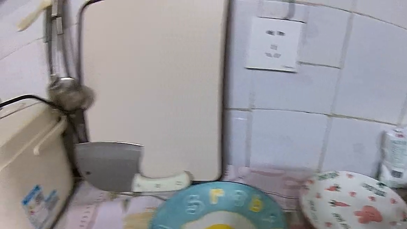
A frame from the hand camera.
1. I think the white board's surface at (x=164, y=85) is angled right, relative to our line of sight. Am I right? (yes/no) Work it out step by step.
Normal (right, down, forward): x=-0.17, y=0.23, z=-0.96
Result: No
